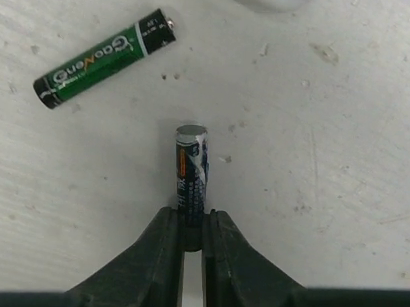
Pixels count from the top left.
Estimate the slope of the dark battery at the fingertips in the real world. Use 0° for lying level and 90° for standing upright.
2°

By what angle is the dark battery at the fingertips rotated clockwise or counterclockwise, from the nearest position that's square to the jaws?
0°

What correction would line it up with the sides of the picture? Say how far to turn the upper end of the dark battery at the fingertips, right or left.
Turn it right by 1°

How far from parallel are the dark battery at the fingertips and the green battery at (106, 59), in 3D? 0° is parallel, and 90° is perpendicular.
63°

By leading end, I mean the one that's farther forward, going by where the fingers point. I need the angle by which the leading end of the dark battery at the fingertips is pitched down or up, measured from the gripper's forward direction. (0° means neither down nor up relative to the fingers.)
Up by 62°

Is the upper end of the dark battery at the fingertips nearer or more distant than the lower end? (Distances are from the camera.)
Nearer

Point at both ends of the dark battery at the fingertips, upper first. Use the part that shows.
(191, 125) and (192, 227)

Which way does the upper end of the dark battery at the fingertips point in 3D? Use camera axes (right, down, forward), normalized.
x=0.00, y=-0.94, z=-0.35

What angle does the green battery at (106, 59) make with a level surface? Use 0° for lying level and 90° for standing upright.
1°

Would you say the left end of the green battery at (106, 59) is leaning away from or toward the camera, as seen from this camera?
Away

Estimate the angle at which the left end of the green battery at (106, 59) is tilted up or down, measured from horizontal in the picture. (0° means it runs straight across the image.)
Down by 29°

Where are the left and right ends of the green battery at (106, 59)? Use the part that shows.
(38, 96) and (173, 22)

